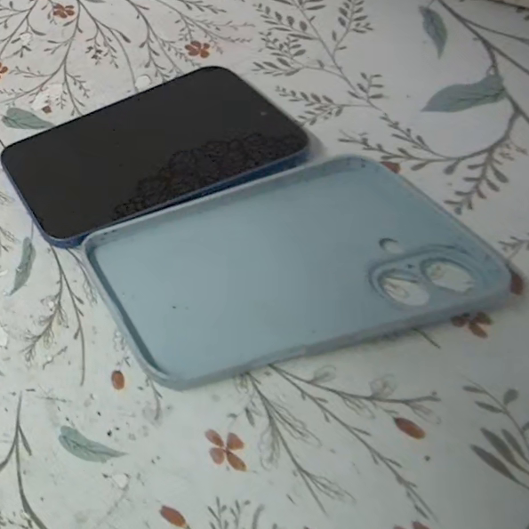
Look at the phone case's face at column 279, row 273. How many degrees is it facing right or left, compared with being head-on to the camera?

right by 8°

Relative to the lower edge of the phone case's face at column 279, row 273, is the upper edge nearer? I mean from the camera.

no

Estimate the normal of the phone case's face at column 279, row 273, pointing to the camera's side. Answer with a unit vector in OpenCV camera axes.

x=0.10, y=-0.52, z=-0.85

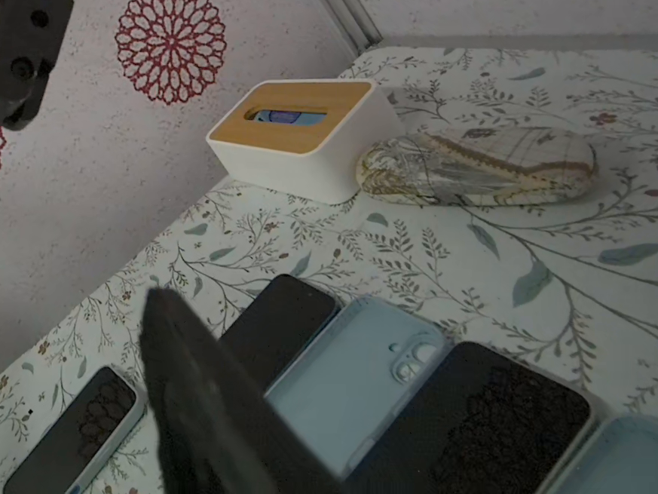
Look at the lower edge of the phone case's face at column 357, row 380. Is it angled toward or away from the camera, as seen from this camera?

toward

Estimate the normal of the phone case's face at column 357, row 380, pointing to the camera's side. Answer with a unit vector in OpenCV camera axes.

x=-0.43, y=-0.69, z=-0.59

